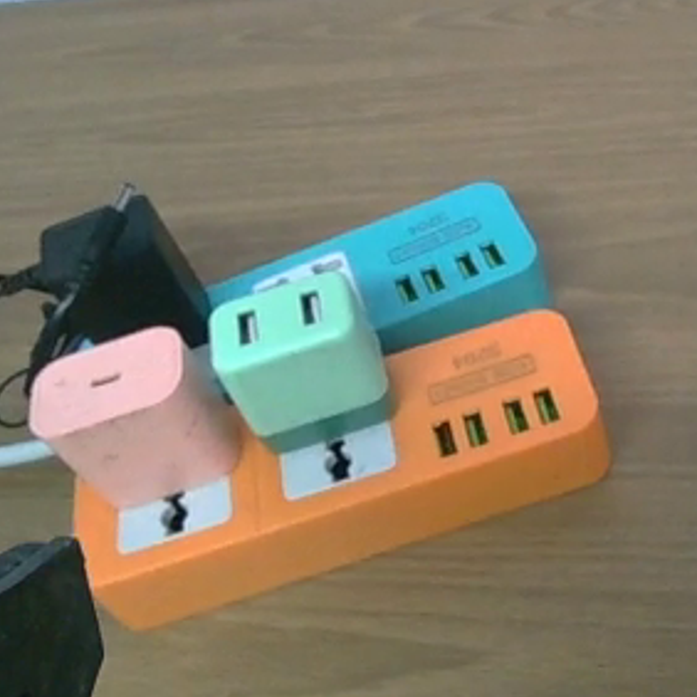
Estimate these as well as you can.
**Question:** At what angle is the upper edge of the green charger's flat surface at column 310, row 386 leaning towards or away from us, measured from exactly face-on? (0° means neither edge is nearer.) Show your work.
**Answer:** Normal (right, down, forward): x=0.14, y=0.73, z=-0.67
Result: 49° towards

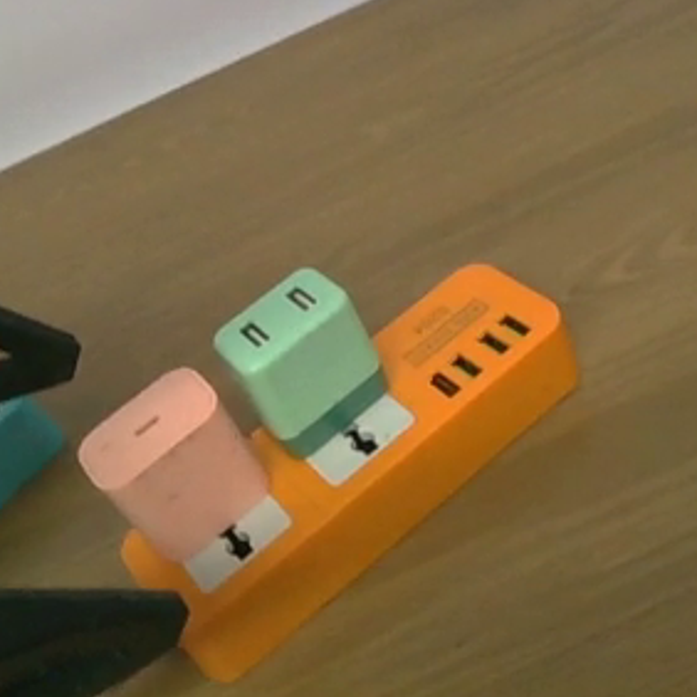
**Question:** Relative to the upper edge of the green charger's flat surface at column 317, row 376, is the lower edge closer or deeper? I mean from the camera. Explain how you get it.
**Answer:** Normal (right, down, forward): x=0.55, y=0.44, z=-0.70
Result: Deeper

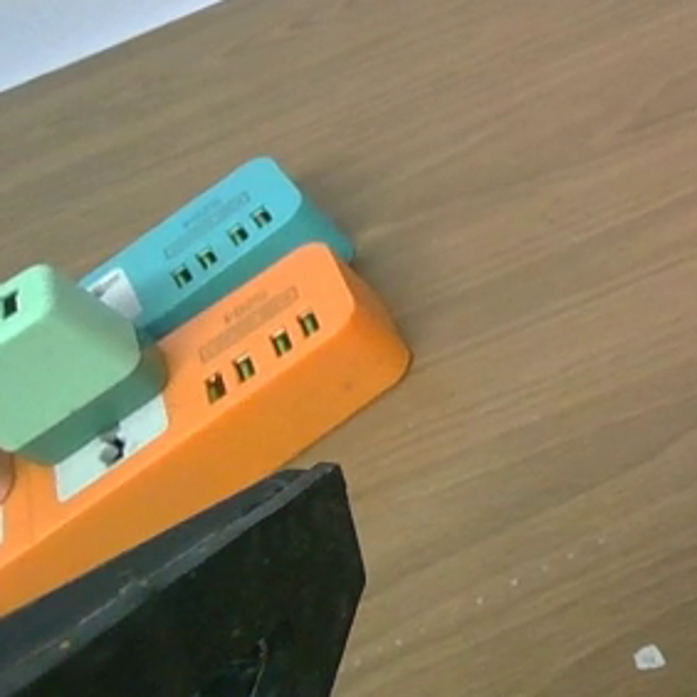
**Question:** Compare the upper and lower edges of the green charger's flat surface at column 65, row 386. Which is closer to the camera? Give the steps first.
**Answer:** Normal (right, down, forward): x=0.29, y=0.57, z=-0.77
Result: Upper

